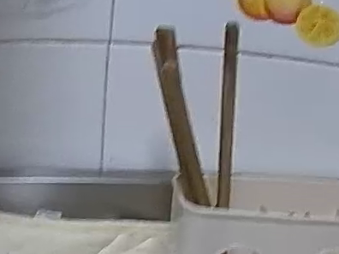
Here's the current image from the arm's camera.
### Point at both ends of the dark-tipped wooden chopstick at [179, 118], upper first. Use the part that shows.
[159, 28] and [198, 208]

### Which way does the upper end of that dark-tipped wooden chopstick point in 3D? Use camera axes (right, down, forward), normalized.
(-0.21, -0.92, -0.33)

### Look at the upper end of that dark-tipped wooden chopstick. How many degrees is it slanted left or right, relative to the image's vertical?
left by 12 deg

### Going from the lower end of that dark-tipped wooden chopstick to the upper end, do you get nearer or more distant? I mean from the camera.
nearer

